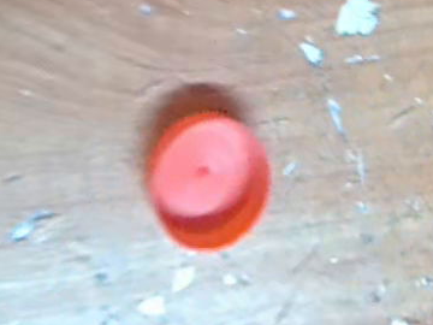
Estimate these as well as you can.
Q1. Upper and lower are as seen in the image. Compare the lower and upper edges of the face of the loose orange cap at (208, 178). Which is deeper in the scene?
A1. Lower.

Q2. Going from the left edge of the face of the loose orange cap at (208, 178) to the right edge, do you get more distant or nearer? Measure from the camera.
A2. More distant.

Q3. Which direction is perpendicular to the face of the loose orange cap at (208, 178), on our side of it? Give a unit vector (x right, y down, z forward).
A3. x=0.37, y=0.32, z=-0.87

